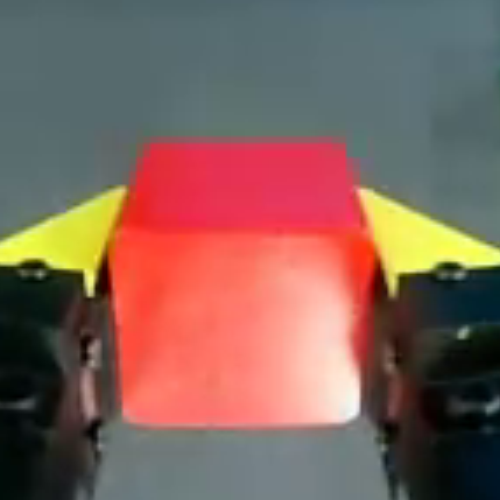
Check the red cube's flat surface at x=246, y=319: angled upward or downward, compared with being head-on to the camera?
down
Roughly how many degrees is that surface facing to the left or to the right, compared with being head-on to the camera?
right by 2 degrees
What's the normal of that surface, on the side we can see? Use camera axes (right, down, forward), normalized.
(0.03, 0.30, -0.95)
